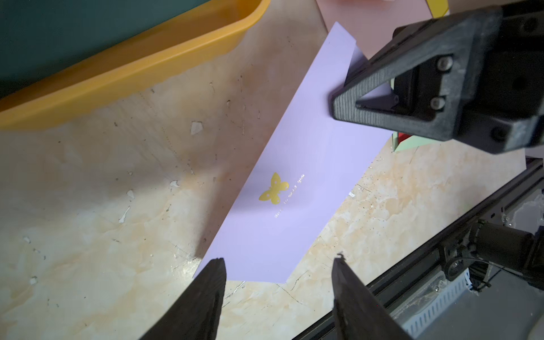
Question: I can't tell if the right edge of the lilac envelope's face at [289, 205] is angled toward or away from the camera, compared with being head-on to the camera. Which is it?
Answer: away

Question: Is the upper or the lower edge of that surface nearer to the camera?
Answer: the upper edge

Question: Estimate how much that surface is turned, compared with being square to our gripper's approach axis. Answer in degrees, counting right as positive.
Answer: 12

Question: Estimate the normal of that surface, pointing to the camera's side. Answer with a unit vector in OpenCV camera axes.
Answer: [0.21, 0.45, -0.87]

